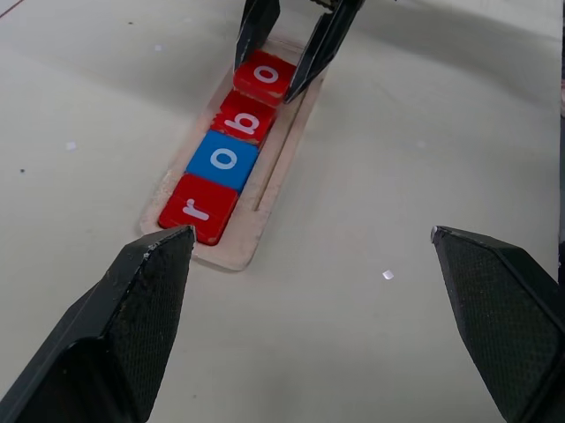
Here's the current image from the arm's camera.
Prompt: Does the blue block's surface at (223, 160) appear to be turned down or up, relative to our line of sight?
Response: Up

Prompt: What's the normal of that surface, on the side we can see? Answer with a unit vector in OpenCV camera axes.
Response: [0.14, -0.42, -0.89]

